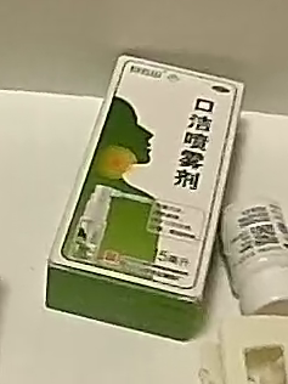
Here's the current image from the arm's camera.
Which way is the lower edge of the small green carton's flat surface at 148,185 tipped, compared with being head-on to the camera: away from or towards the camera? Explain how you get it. Normal (right, down, forward): [0.12, -0.62, -0.78]
Result: Towards
